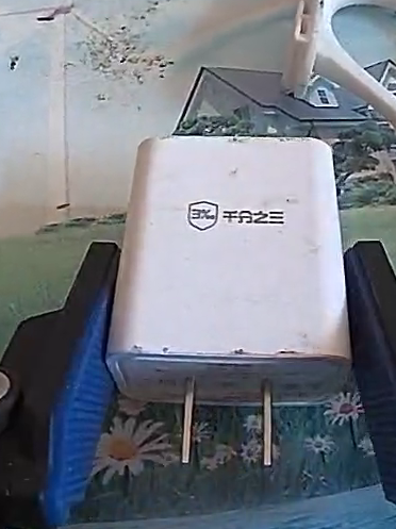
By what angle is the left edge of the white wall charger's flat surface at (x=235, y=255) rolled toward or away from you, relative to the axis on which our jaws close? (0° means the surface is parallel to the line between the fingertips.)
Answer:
Toward by 1 degree.
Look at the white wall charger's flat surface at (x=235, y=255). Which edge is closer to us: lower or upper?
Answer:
Lower.
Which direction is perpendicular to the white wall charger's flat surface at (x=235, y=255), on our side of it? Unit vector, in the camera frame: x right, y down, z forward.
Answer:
[-0.01, -0.42, -0.91]
